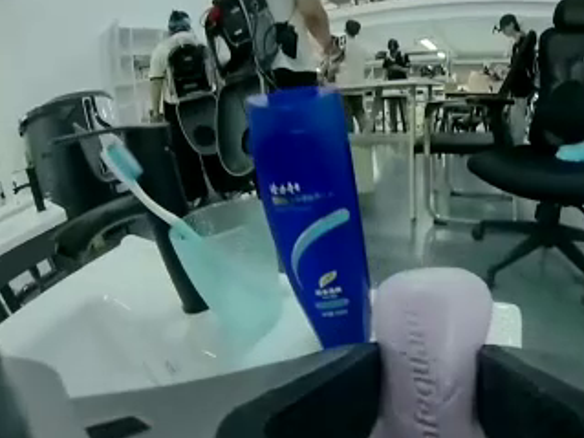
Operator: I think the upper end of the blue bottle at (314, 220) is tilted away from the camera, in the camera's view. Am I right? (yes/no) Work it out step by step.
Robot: Ends: upper (292, 89); lower (348, 346)
Axis, lower to upper (right, down, forward): x=-0.22, y=-0.90, z=-0.37
Result: No.
